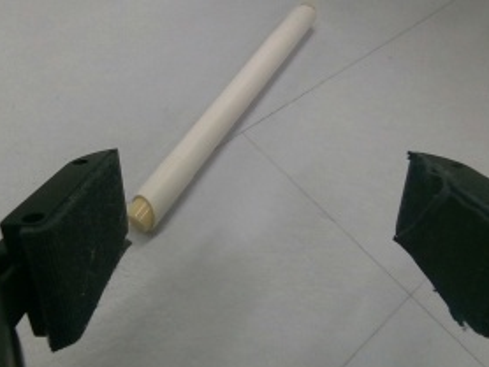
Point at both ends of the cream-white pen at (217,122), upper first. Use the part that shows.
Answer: (313,5) and (131,228)
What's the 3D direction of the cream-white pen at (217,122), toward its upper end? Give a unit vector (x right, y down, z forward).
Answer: (0.49, -0.71, 0.50)
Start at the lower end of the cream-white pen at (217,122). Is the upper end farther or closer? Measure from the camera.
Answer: farther
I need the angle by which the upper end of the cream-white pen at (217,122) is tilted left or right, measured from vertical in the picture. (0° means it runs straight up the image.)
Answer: right by 39 degrees
